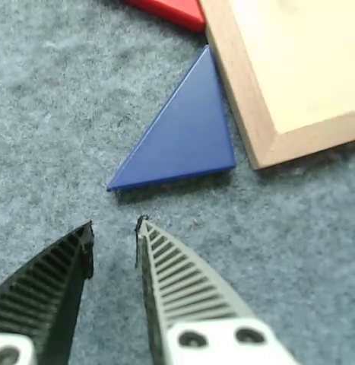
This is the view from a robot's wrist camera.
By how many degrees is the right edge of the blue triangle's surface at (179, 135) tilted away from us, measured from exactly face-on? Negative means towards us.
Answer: 3
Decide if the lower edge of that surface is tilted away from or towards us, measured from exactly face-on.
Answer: Towards.
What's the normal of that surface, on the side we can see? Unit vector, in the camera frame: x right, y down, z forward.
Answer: (0.05, -0.09, -0.99)
